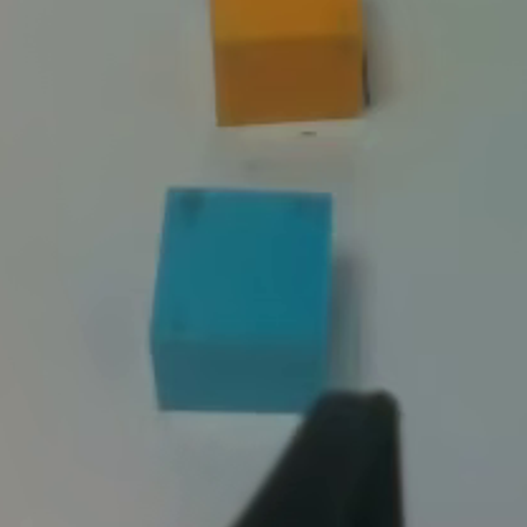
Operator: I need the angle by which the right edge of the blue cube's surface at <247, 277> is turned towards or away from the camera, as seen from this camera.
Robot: 2 degrees towards.
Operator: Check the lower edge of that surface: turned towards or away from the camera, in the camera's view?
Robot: Towards.
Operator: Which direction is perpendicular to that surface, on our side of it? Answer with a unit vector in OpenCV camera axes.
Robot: x=-0.02, y=-0.49, z=-0.87
